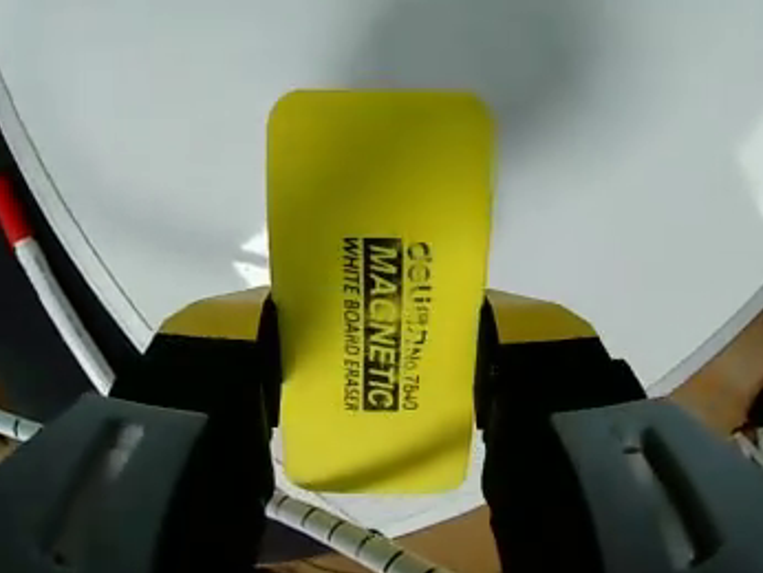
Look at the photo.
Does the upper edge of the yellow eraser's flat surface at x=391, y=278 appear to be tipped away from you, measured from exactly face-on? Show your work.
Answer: Normal (right, down, forward): [0.05, 0.30, -0.95]
Result: no
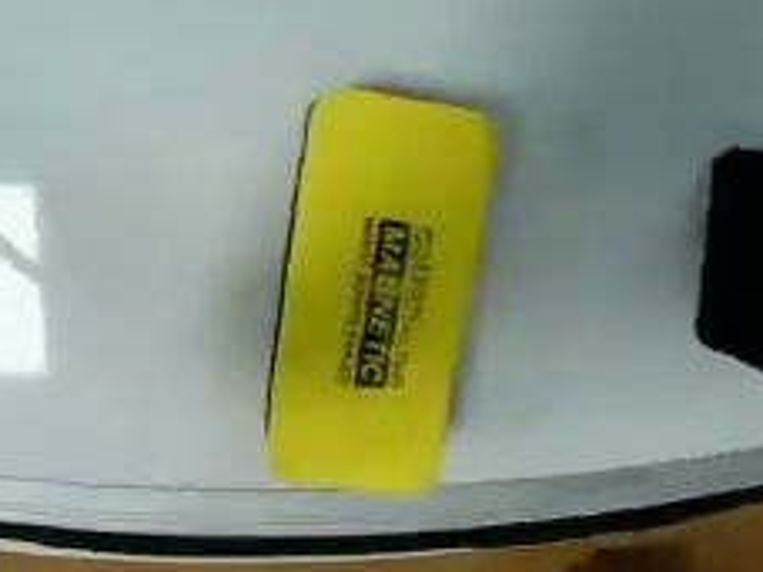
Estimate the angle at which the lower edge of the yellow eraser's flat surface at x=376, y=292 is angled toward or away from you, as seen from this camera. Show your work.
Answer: Normal (right, down, forward): [0.15, 0.20, -0.97]
Result: away from me by 12°
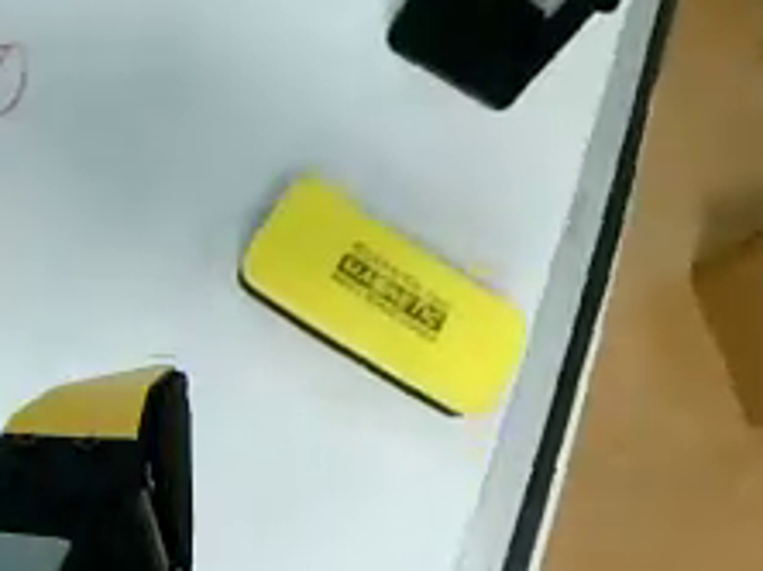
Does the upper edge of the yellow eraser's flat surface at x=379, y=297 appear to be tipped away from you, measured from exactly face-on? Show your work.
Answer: Normal (right, down, forward): [0.23, -0.22, -0.95]
Result: yes
